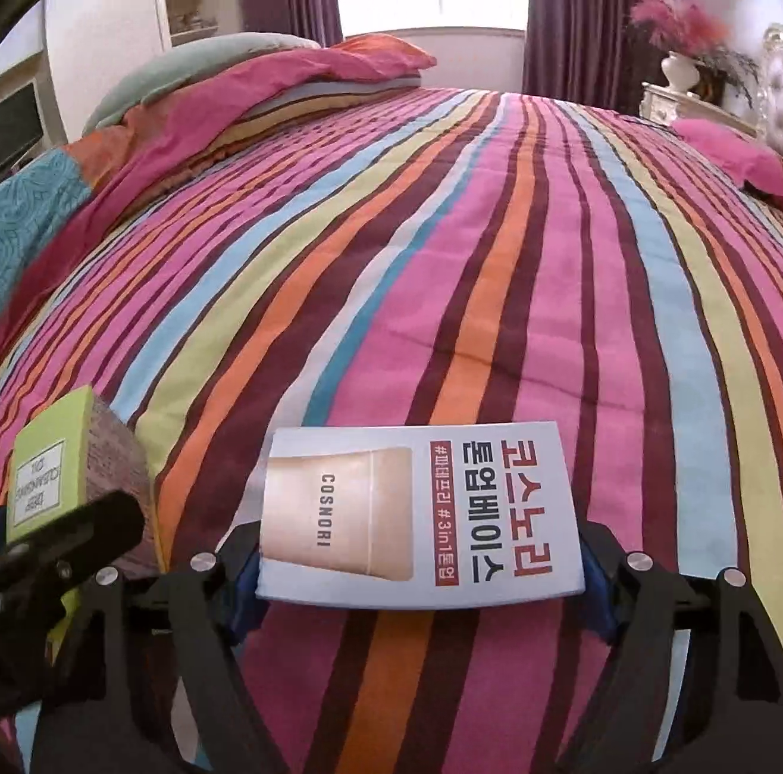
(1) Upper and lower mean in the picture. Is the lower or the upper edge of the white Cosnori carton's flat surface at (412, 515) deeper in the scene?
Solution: Upper
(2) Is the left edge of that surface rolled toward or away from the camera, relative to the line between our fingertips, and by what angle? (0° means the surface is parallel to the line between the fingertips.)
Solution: Away by 1°
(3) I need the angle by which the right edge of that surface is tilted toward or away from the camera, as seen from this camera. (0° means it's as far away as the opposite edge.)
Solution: Toward by 2°
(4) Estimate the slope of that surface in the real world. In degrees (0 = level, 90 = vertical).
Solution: 3°
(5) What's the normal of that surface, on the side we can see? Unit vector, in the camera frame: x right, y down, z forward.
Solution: x=-0.07, y=-0.57, z=-0.82
